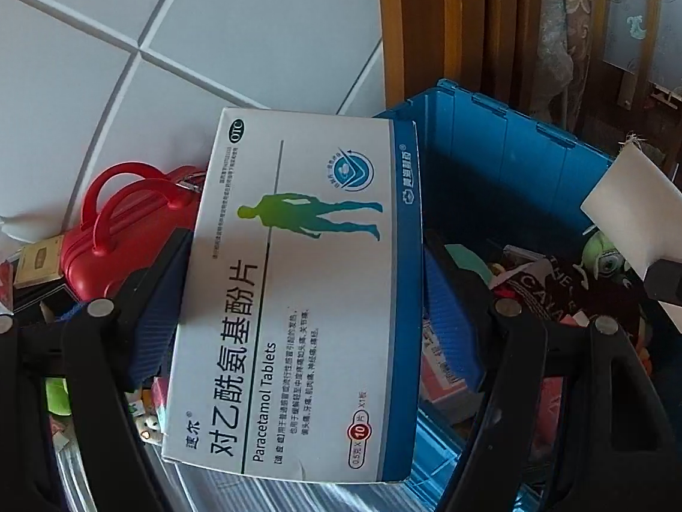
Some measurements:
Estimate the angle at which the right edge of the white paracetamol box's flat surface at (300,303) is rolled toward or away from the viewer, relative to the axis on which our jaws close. 0 degrees
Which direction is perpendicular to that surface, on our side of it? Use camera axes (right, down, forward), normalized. x=0.12, y=-0.24, z=-0.96
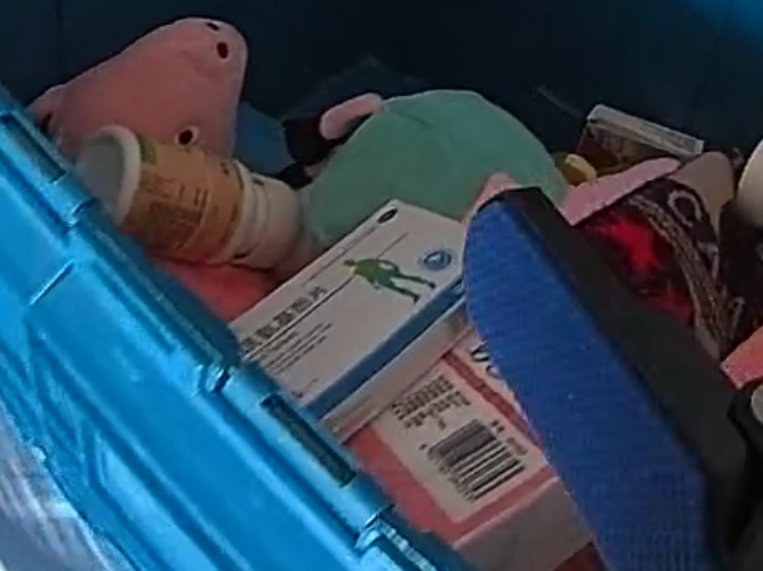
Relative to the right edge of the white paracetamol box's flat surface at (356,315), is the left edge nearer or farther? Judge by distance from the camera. farther
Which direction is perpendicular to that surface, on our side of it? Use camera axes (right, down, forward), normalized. x=-0.22, y=-0.76, z=-0.62
